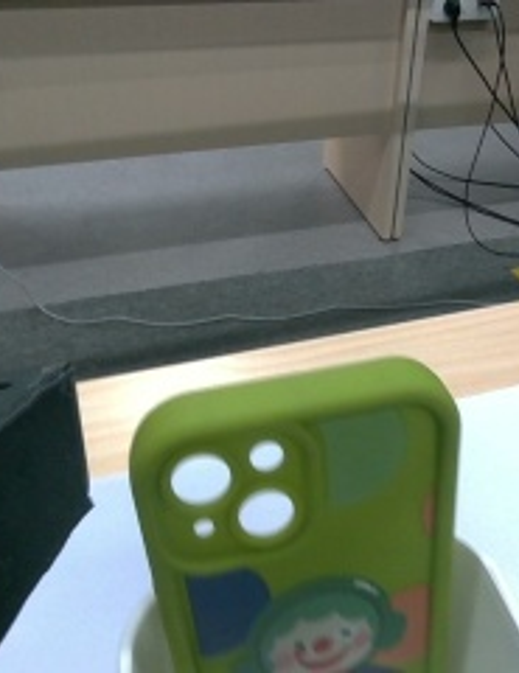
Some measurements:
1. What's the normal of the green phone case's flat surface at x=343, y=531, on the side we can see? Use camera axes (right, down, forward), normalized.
[0.17, 0.41, -0.89]
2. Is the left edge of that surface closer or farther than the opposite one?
closer
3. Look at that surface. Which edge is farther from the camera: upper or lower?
lower
